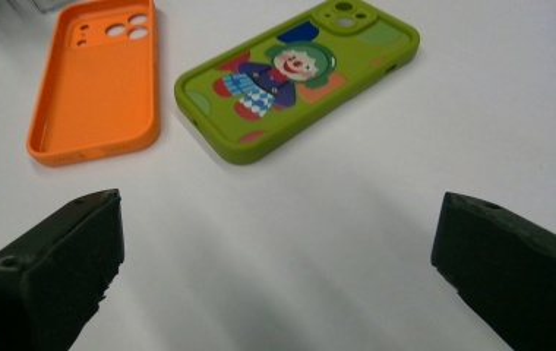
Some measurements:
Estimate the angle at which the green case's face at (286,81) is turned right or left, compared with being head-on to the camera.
0°
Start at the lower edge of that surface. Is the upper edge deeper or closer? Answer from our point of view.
deeper
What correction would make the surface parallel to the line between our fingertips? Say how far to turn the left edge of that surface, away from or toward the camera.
turn it toward the camera by 6°
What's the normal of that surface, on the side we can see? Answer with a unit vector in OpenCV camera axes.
x=-0.01, y=-0.53, z=-0.85
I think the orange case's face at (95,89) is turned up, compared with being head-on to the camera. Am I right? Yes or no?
yes
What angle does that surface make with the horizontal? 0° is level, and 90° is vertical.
0°
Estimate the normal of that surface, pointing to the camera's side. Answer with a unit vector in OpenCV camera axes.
x=-0.01, y=-0.53, z=-0.85
